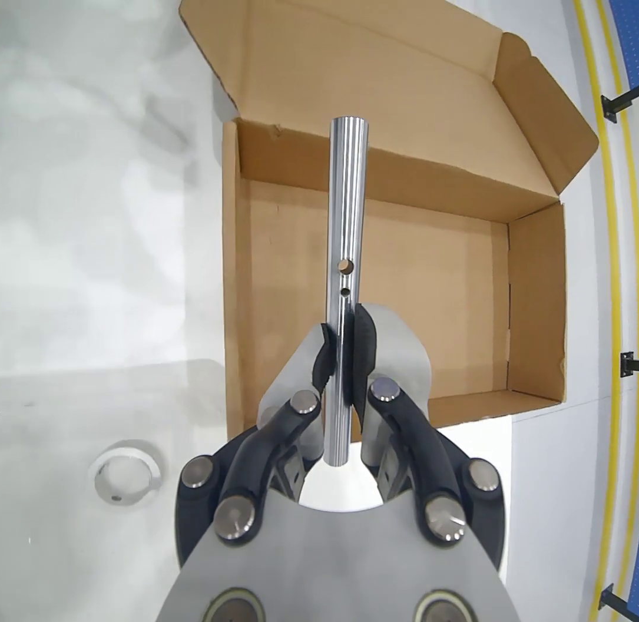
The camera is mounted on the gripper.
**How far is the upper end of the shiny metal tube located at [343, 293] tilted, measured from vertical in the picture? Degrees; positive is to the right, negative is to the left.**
2

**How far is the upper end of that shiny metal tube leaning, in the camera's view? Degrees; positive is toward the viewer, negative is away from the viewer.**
16

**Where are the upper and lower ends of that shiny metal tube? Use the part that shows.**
[349, 116] and [337, 466]

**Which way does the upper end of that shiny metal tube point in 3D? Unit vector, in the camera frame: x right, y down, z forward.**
x=0.01, y=-0.97, z=-0.26

